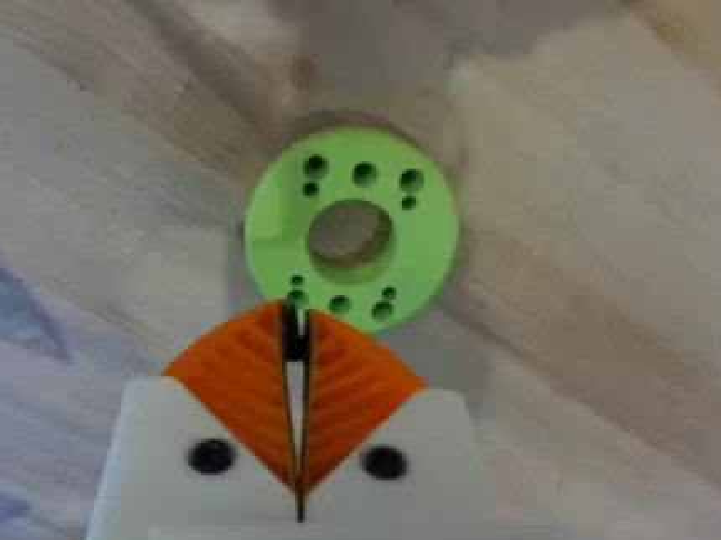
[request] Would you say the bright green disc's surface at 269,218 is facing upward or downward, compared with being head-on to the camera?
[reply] down
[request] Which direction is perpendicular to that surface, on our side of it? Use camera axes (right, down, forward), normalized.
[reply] x=0.11, y=0.41, z=-0.90
